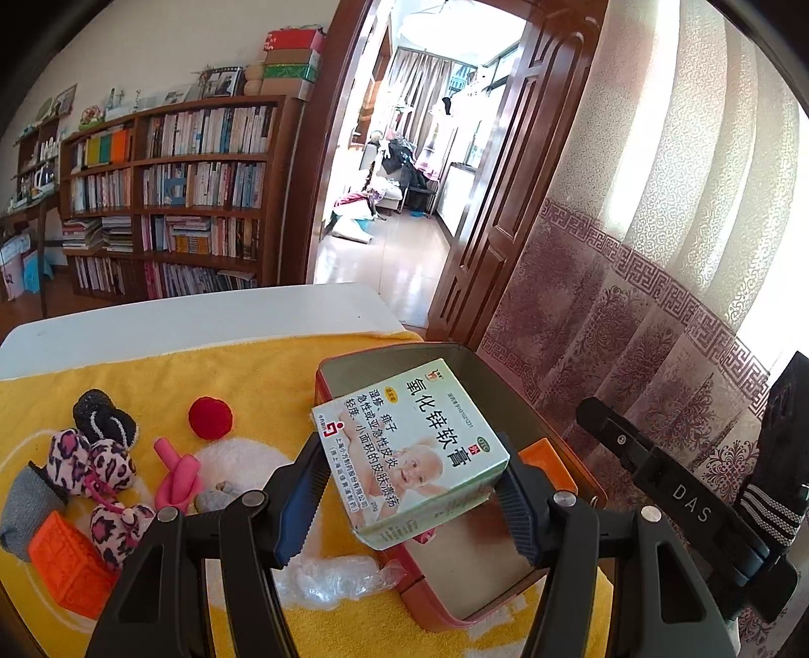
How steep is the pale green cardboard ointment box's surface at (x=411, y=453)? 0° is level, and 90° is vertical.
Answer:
29 degrees
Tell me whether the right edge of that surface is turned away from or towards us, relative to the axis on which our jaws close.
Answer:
towards us
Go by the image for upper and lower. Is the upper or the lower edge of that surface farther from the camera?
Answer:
the upper edge
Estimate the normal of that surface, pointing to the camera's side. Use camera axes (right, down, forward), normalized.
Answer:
x=-0.17, y=-0.64, z=-0.75
